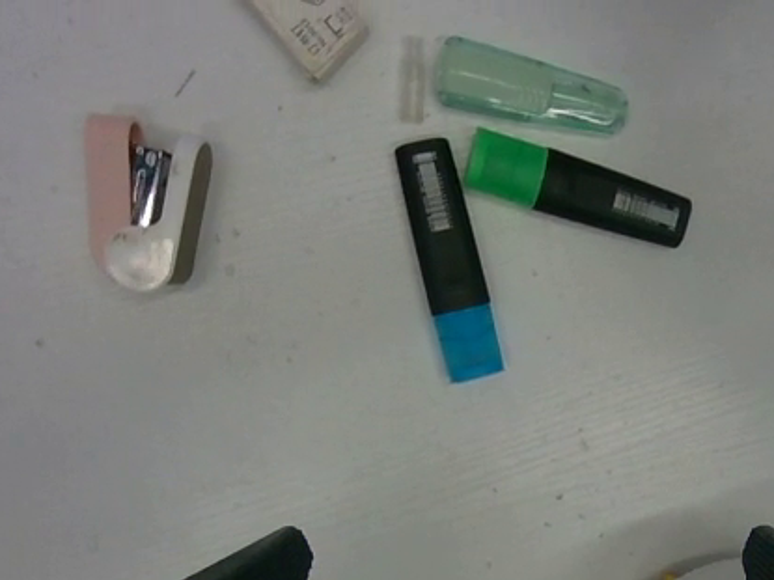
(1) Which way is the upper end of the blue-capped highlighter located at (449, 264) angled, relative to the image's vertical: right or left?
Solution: left
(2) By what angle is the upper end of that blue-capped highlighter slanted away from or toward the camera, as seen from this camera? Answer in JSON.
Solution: {"direction": "away", "degrees": 1}
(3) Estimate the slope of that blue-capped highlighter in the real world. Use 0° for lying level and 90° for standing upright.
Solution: 2°
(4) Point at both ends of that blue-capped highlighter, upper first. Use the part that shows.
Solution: (420, 140) and (476, 379)
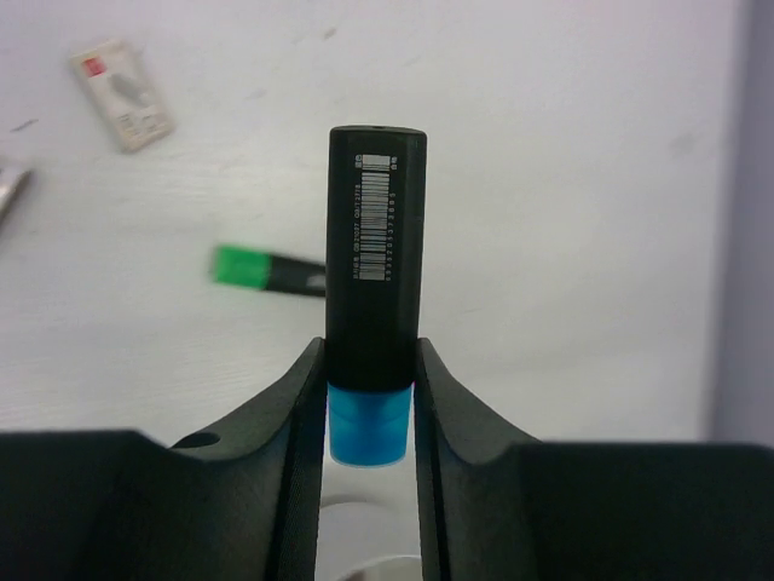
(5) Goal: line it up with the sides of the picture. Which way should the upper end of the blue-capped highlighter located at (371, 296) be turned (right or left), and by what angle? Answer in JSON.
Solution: {"turn": "left", "degrees": 2}
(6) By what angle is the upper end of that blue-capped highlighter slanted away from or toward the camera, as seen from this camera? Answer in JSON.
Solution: {"direction": "toward", "degrees": 24}
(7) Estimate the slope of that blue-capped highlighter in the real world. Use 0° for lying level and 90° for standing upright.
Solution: 13°
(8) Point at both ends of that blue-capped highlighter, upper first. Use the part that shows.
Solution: (378, 127) and (365, 466)
